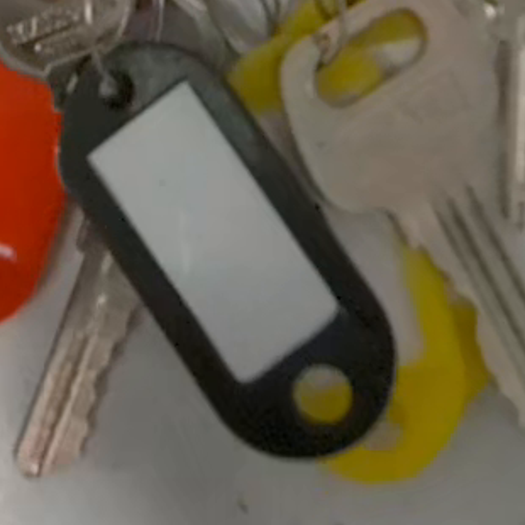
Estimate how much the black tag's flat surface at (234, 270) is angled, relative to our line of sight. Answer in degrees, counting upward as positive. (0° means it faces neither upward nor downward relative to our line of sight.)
-7

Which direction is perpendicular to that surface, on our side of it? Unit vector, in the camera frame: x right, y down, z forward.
x=0.04, y=0.11, z=-0.99

